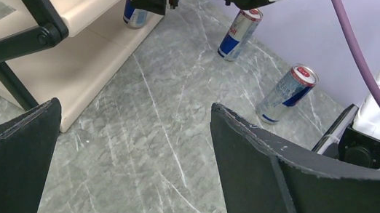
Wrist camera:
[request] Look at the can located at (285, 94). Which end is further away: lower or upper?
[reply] The lower end.
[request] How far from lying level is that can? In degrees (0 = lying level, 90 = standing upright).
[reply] 89 deg.
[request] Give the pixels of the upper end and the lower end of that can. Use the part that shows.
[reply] (310, 68) and (262, 119)
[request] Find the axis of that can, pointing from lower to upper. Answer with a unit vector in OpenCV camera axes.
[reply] x=0.37, y=-0.60, z=-0.71
